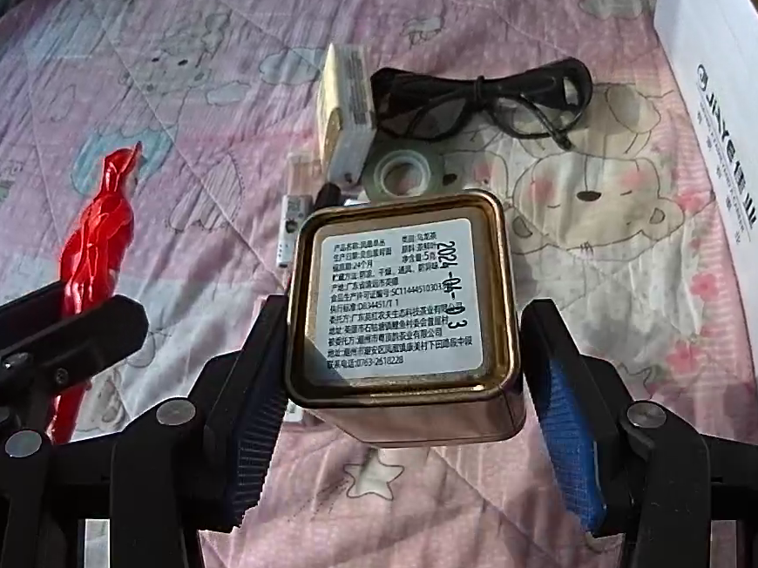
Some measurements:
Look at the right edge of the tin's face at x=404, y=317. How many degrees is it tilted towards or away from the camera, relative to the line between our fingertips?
Towards the camera by 14 deg
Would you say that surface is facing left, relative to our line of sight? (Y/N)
Y
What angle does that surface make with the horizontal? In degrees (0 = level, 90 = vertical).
3 deg
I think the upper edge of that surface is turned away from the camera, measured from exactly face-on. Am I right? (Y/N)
Y
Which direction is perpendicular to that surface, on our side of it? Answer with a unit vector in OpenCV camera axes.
(-0.28, -0.42, -0.86)
